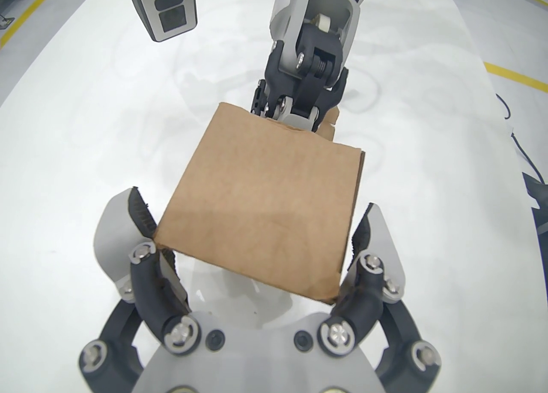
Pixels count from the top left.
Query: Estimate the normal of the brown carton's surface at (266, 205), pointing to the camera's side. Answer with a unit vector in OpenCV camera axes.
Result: x=0.15, y=-0.38, z=-0.91
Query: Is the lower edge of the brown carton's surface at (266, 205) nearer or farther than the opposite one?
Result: Nearer.
